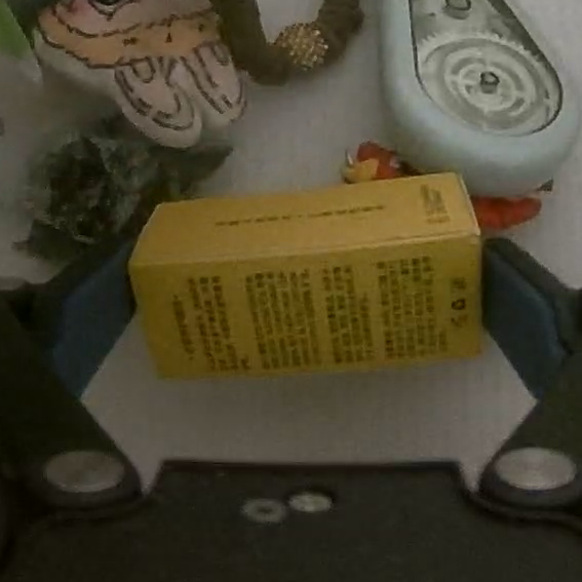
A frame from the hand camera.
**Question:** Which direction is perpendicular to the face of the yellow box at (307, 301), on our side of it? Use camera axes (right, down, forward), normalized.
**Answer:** [-0.06, 0.45, -0.89]

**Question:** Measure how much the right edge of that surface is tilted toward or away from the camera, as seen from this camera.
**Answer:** 3 degrees toward.

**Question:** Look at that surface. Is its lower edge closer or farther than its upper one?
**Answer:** Farther.

